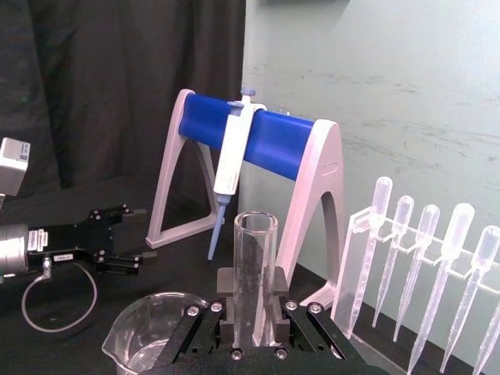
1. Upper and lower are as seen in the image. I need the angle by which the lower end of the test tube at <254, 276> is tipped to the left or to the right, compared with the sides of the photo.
4° to the left.
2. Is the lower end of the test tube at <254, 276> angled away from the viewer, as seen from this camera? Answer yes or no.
Yes.
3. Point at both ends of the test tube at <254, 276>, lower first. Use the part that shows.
<248, 348> and <258, 212>
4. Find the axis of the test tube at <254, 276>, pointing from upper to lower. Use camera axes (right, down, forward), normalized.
x=-0.06, y=0.96, z=0.29
